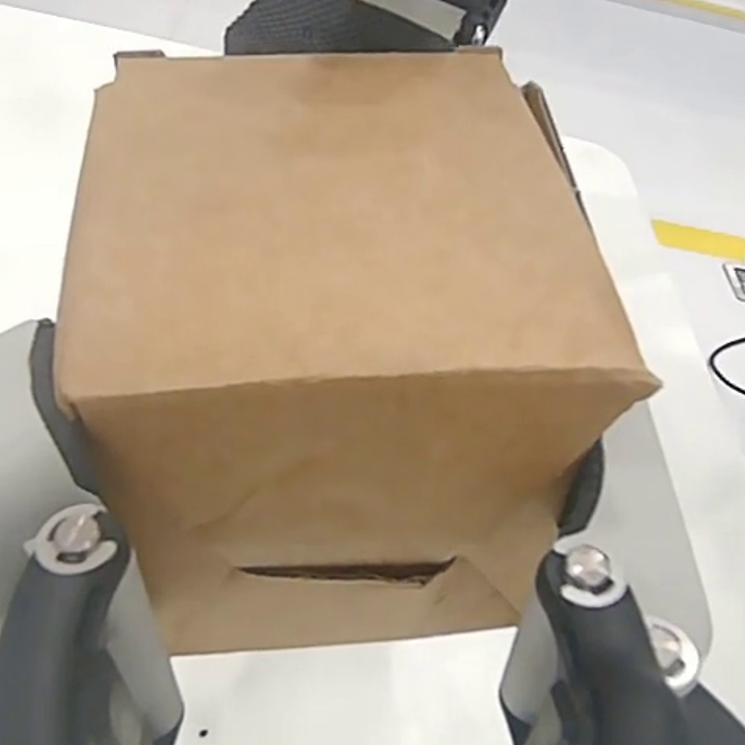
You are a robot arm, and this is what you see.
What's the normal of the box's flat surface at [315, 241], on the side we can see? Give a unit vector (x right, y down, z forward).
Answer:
[0.05, -0.68, -0.73]
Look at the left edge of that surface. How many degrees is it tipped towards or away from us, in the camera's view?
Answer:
0 degrees
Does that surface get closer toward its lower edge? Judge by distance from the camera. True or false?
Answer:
true
